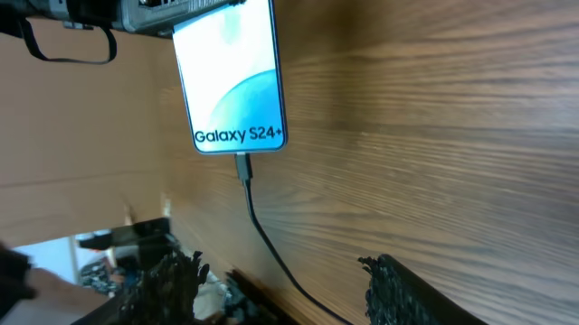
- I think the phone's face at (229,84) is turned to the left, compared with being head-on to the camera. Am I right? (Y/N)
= Y
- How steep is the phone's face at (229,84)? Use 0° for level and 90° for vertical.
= 36°.
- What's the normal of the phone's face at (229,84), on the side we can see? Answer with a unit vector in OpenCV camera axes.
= (-0.26, 0.29, -0.92)
